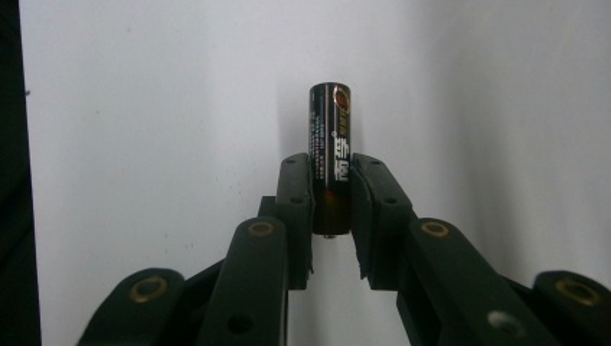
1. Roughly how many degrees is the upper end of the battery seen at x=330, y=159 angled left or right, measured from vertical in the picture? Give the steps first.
Ends: upper x=327, y=82; lower x=333, y=235
Result: Left by 2°.
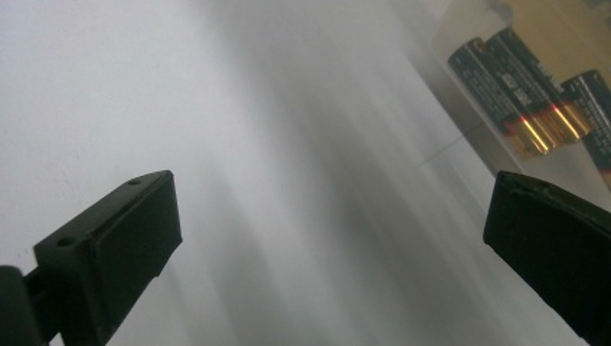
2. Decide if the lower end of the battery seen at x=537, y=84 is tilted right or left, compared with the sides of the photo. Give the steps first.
Ends: lower x=582, y=138; upper x=496, y=33
Result: Right.
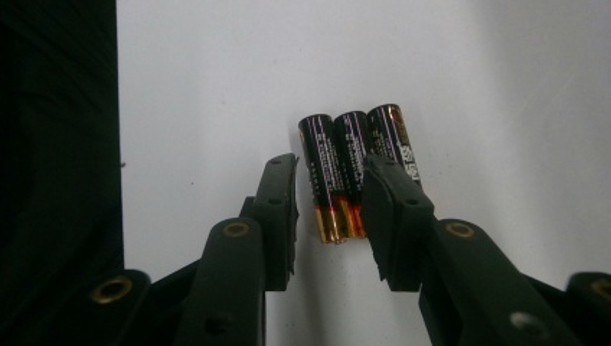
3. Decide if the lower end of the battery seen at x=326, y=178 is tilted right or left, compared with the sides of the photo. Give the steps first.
Ends: lower x=339, y=243; upper x=313, y=115
Result: Right.
